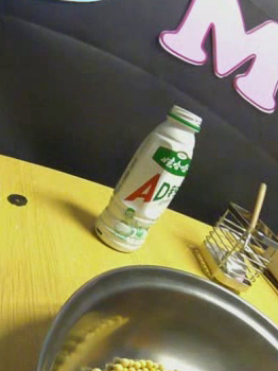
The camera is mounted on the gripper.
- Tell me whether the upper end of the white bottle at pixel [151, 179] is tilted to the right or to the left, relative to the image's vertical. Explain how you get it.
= Ends: upper [187, 110]; lower [110, 246]
Result: To the right.
